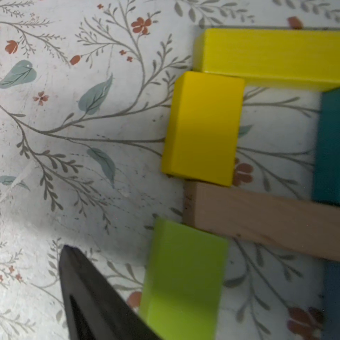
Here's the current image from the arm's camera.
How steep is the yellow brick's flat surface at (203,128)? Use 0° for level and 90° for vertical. 0 degrees.
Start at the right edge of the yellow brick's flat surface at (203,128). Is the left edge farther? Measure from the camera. No.
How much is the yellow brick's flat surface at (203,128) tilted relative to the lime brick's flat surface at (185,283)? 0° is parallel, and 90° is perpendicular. 1 degree.
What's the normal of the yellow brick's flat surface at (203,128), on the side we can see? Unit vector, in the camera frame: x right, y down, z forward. [0.35, -0.06, -0.93]
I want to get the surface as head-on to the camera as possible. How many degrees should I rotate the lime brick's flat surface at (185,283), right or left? Turn it left by 21 degrees.
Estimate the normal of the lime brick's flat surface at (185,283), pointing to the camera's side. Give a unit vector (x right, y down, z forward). [0.34, -0.06, -0.94]
